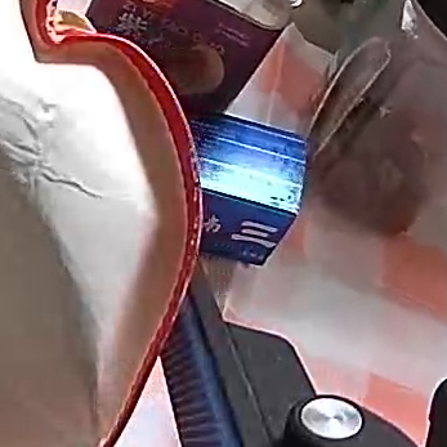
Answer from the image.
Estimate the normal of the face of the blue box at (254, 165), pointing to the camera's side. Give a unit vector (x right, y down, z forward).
[0.36, -0.57, -0.74]
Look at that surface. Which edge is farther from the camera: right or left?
The right edge
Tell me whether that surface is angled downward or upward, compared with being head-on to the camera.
Upward
